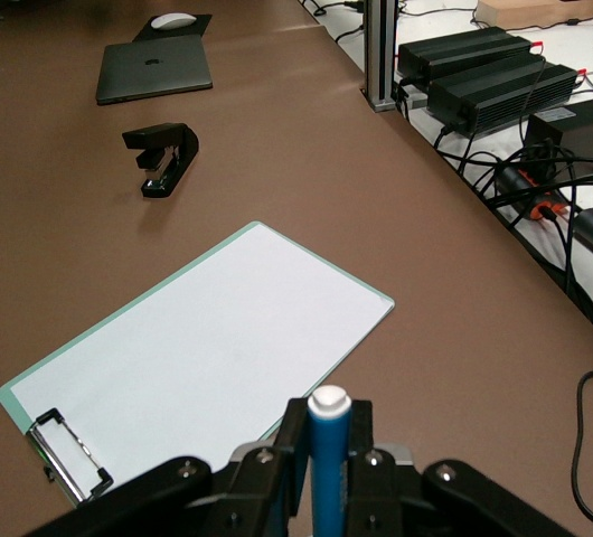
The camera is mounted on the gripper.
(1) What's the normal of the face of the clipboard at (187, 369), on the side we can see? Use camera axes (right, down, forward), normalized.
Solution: [-0.11, -0.71, -0.69]
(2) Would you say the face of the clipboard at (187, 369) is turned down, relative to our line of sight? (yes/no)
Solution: No
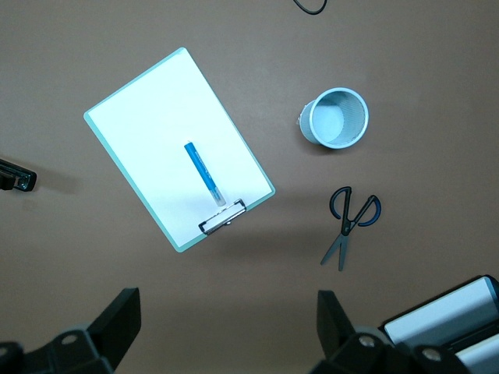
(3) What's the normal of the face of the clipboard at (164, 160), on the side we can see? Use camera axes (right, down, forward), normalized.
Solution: [0.00, 0.12, -0.99]
